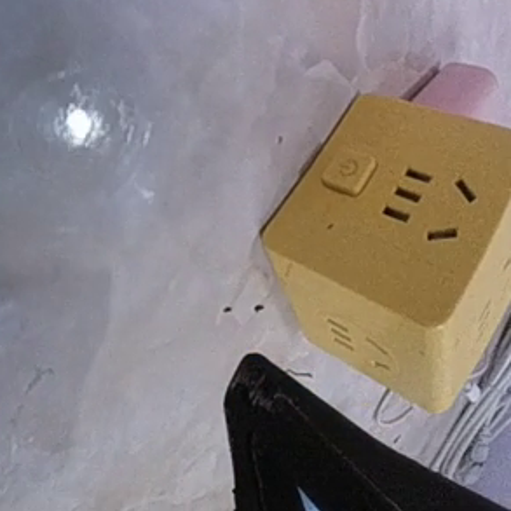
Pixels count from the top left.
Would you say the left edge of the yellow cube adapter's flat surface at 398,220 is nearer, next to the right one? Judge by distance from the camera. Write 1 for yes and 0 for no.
0
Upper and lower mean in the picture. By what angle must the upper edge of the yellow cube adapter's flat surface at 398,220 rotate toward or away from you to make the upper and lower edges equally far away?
turn it 34° toward me
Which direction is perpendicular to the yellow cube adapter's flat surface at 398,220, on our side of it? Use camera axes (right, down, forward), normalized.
[-0.30, -0.53, -0.79]
